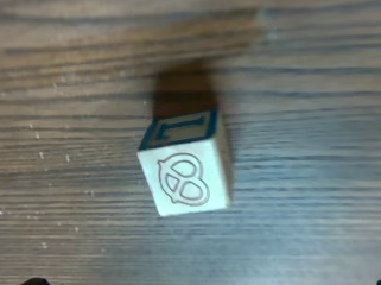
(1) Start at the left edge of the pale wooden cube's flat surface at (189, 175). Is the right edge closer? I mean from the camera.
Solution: Yes.
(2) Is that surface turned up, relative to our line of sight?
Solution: No.
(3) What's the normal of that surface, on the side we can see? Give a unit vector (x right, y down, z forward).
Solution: (-0.13, 0.44, -0.89)
